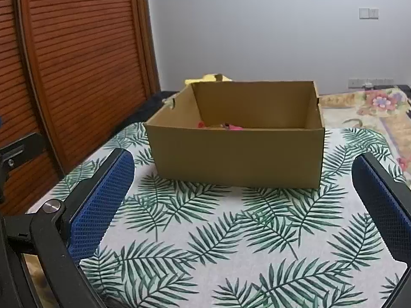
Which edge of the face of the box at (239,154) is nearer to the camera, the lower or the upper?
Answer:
Upper.
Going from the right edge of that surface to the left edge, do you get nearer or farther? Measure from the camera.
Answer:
Farther.
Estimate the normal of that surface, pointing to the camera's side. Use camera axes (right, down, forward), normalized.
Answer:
(-0.29, 0.59, -0.75)
